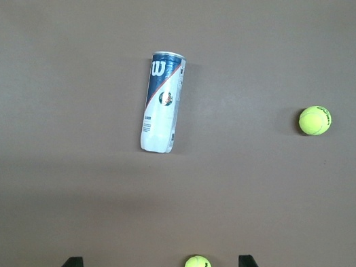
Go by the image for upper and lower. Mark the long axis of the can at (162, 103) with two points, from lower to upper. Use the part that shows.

(155, 152) and (169, 51)

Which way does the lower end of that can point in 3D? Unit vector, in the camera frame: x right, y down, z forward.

[-0.14, 0.99, 0.04]

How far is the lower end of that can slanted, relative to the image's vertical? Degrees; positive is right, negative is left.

-8

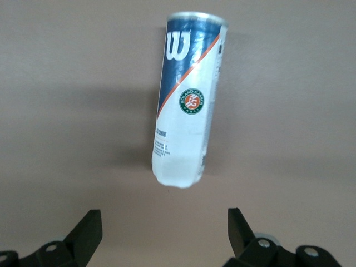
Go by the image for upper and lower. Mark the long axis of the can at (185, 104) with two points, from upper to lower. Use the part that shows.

(199, 12) and (173, 186)

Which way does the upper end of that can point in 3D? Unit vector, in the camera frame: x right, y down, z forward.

[0.14, -0.95, -0.26]

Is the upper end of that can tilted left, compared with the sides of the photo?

Nope

